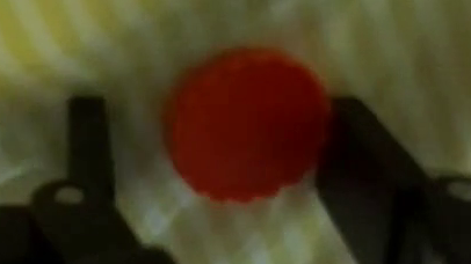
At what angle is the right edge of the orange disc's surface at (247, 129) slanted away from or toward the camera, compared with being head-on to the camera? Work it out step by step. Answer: Normal (right, down, forward): [0.19, 0.52, -0.84]
Result: Away by 13 degrees
